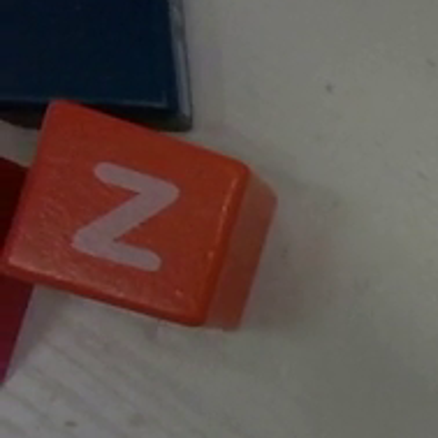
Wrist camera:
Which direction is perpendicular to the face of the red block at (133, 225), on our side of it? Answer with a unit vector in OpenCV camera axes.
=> [-0.17, -0.11, -0.98]
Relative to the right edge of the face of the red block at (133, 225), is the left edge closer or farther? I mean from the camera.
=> farther
